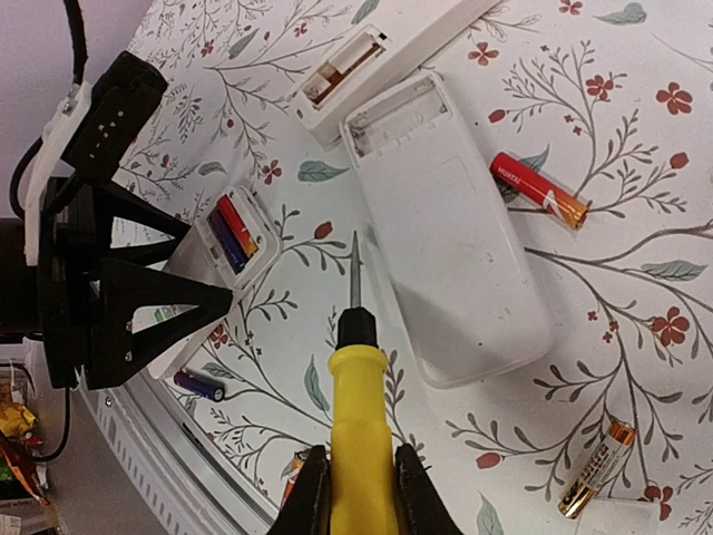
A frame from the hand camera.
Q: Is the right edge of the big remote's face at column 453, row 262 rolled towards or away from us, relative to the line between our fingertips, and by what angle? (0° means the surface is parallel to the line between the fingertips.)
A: towards by 29°
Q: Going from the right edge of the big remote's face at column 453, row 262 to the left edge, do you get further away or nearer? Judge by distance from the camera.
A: further away
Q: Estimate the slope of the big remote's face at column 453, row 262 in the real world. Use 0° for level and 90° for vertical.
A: 1°
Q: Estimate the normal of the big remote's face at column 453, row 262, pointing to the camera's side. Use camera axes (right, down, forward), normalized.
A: x=-0.50, y=-0.10, z=-0.86
